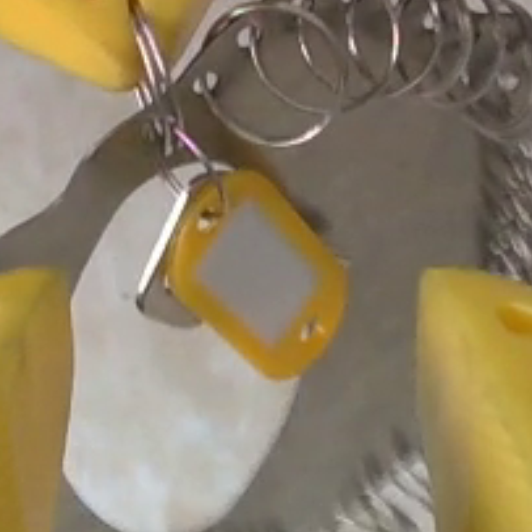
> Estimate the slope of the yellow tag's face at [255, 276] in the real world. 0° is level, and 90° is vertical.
77 degrees
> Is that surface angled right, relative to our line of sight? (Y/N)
Y
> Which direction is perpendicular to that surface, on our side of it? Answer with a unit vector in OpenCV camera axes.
(0.58, 0.41, -0.70)
